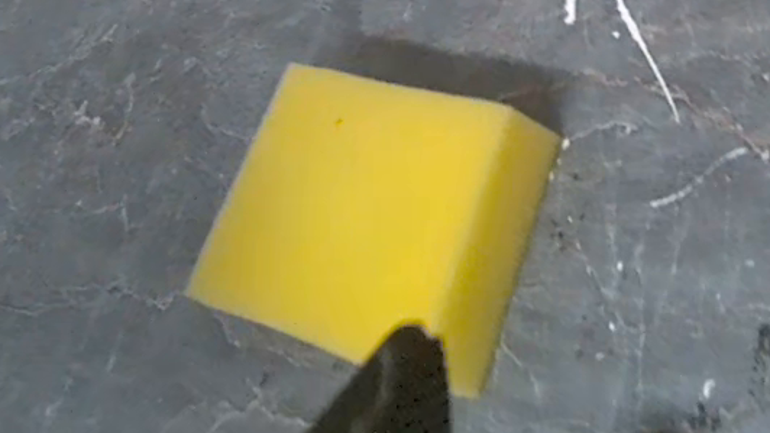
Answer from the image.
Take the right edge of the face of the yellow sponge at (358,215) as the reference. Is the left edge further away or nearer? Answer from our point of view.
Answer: Further away
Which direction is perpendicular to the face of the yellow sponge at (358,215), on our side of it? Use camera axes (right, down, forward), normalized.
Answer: (-0.64, -0.23, -0.73)
